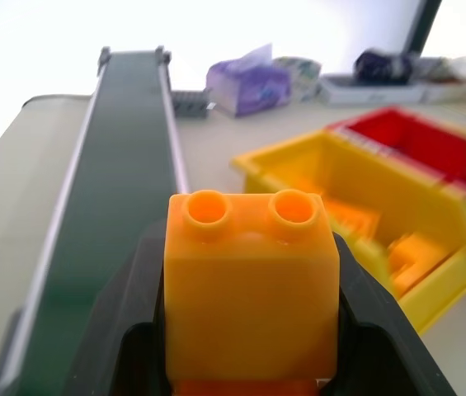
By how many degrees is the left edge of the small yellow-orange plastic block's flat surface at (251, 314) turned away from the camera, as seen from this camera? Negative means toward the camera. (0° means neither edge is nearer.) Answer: -7
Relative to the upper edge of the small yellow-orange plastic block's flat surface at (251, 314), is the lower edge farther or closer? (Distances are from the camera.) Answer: farther
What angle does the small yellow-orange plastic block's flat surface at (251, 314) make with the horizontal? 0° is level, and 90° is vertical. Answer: 59 deg
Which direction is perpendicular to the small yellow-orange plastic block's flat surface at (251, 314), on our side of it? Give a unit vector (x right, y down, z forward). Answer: (0.06, 0.10, -0.99)
